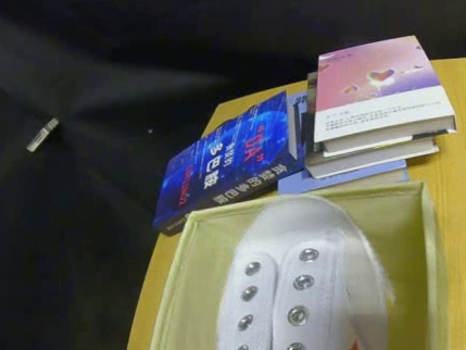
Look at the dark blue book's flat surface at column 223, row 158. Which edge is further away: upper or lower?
upper

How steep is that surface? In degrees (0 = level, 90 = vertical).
11 degrees

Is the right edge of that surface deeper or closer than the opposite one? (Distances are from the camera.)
closer

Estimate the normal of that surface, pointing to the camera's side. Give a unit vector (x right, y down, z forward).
x=-0.69, y=-0.51, z=-0.52

